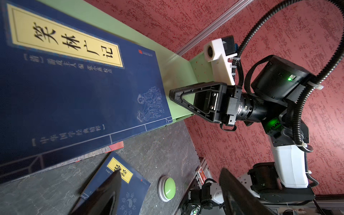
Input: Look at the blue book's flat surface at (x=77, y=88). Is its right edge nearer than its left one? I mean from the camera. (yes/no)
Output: No
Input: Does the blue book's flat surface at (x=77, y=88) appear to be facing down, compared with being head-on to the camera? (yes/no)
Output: No
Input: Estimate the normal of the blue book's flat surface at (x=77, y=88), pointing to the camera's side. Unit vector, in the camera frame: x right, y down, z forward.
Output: [0.79, -0.31, -0.53]
